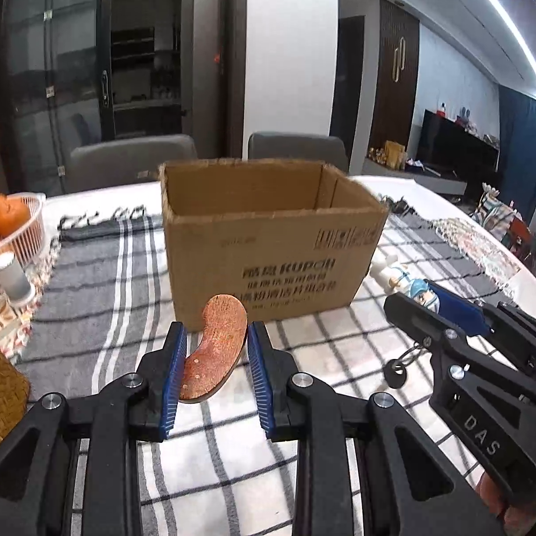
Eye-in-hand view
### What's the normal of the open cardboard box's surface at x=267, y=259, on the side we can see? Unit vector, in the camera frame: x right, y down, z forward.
(0.32, 0.64, -0.70)

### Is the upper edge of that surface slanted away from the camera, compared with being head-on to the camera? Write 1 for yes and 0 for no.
0

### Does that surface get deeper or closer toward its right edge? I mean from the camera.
Deeper.

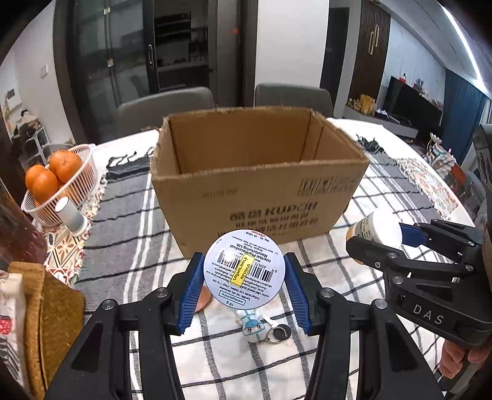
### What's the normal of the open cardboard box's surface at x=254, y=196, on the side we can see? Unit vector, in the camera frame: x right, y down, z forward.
(0.21, 0.73, -0.65)

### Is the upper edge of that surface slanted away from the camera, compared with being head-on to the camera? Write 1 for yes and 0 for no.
0

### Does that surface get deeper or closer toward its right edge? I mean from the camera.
Deeper.

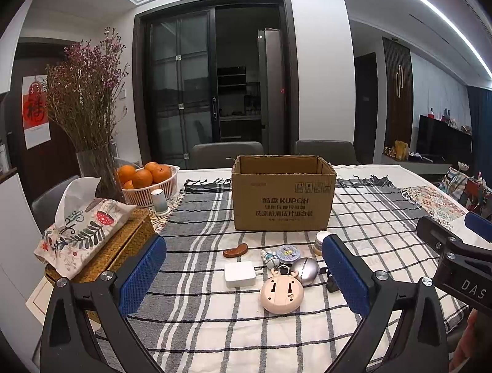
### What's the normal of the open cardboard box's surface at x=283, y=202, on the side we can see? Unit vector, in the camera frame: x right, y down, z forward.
(-0.05, 0.45, -0.89)

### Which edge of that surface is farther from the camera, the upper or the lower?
Lower.

